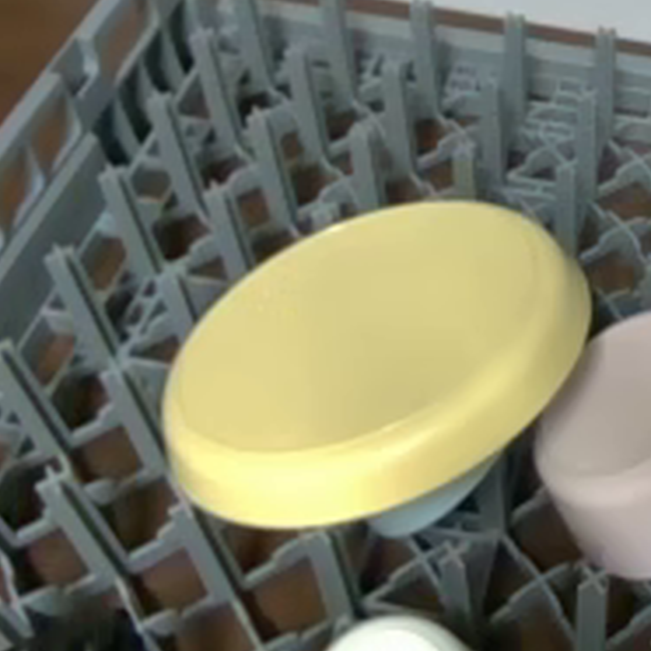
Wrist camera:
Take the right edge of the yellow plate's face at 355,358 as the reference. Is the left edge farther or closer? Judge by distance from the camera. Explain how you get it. Normal (right, down, forward): x=-0.39, y=-0.74, z=-0.54
Result: farther
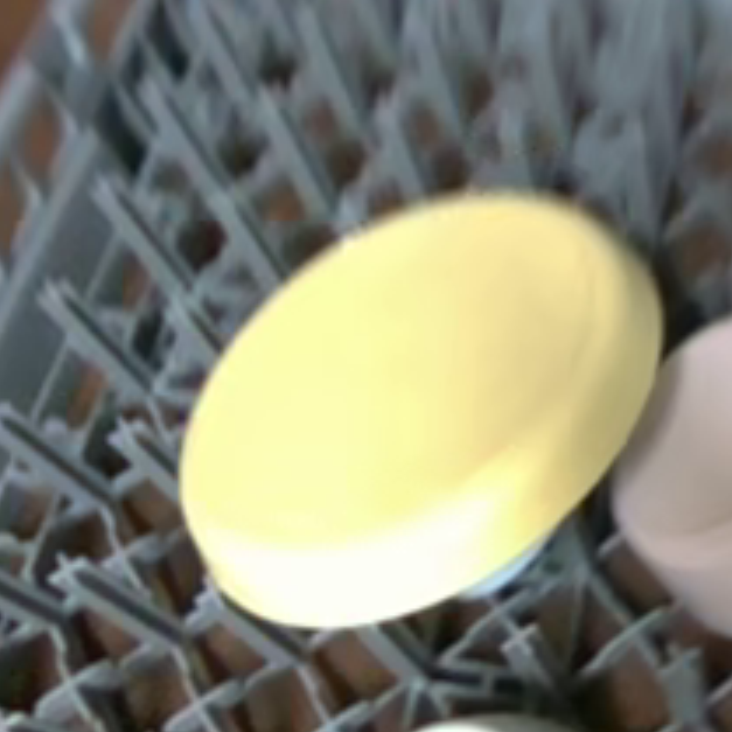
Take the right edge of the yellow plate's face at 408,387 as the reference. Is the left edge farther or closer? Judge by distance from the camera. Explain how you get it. Normal (right, down, forward): x=-0.51, y=-0.63, z=-0.58
Result: farther
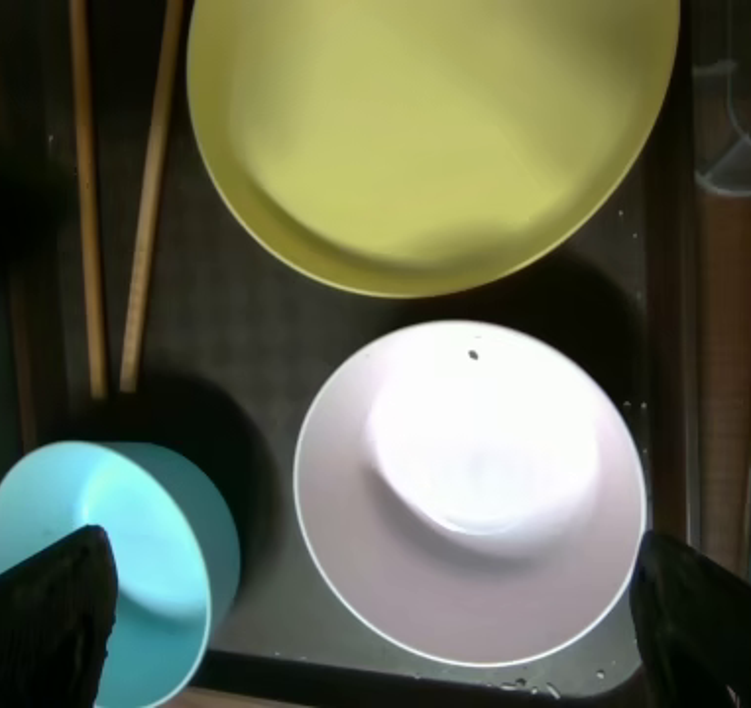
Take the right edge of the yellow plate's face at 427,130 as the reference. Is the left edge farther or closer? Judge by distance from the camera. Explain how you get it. Normal (right, down, forward): x=-0.30, y=0.09, z=-0.95
Result: farther
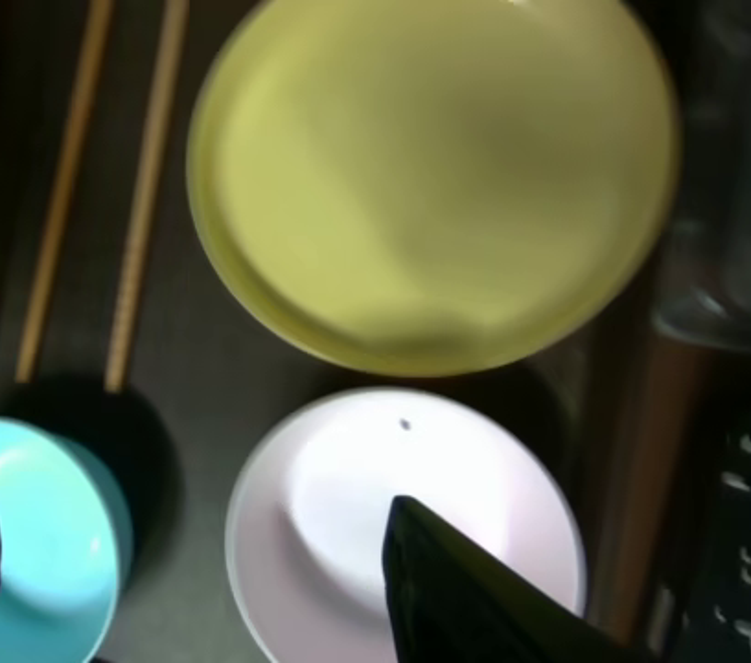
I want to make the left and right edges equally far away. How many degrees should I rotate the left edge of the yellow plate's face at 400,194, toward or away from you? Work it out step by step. Normal (right, down, forward): x=0.03, y=-0.06, z=-1.00
Result: turn it away from me by 3 deg
